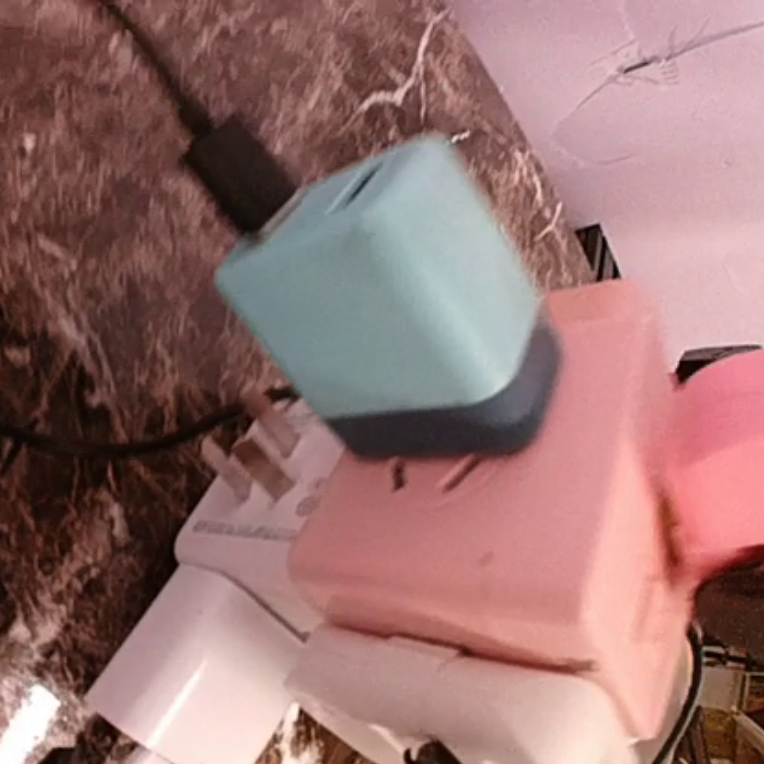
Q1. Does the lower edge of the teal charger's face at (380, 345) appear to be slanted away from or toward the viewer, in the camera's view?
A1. away from the viewer

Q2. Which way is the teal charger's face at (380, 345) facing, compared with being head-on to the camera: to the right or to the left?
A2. to the left

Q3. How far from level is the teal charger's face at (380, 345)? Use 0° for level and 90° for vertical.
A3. 88 degrees

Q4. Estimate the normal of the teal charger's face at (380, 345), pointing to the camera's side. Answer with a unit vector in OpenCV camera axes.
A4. (-0.31, 0.67, -0.67)

